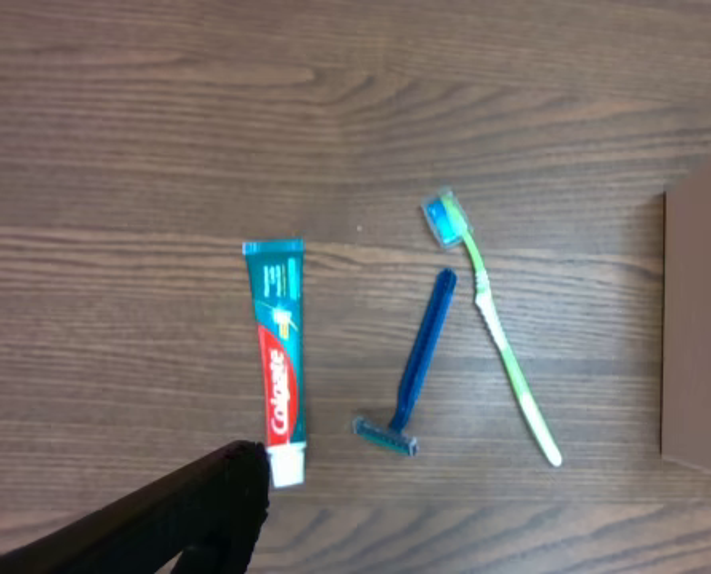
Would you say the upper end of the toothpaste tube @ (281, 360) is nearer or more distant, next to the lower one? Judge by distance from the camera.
More distant.
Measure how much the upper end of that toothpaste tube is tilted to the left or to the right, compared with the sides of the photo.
Left by 4°.
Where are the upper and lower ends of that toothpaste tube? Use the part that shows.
(272, 240) and (291, 485)
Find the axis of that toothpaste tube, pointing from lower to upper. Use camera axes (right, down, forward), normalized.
(-0.11, -0.95, 0.30)
